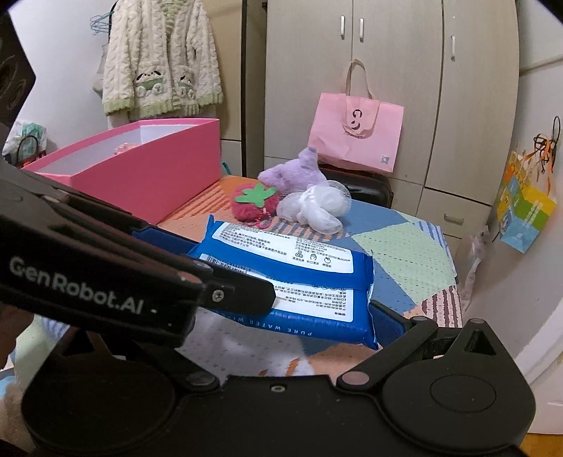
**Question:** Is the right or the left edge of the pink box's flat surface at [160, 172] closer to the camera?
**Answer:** left

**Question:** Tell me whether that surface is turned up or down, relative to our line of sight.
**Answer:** down

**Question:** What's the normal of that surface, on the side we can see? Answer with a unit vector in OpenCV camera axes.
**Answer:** x=0.95, y=0.21, z=-0.24

